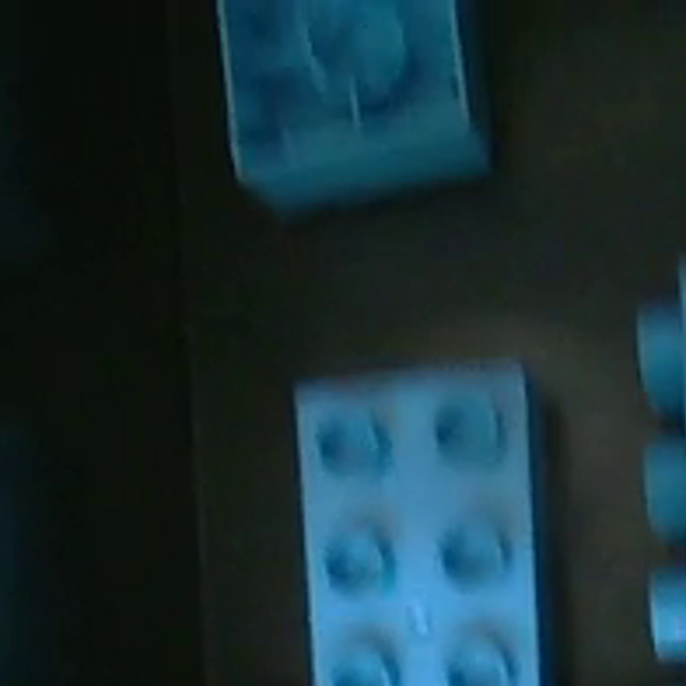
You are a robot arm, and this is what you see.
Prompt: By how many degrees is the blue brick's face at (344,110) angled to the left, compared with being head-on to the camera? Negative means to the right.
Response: 9

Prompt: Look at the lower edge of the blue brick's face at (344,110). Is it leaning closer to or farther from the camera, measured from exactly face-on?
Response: closer

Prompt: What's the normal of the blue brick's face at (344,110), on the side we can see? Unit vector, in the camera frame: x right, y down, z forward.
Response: (-0.15, -0.09, -0.98)

